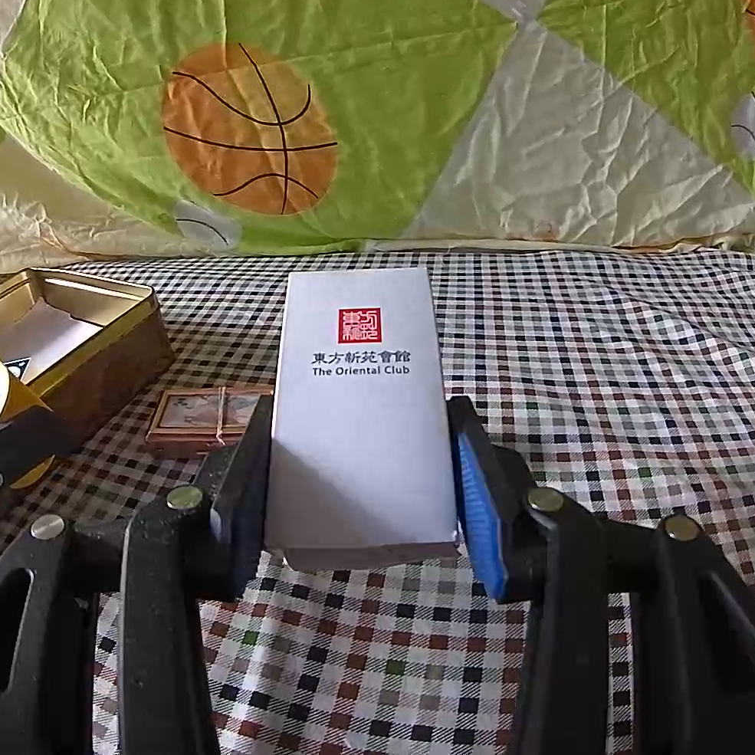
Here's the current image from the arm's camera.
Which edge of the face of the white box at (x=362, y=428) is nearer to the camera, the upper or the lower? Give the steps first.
Normal (right, down, forward): x=-0.01, y=-0.47, z=-0.88
Result: lower
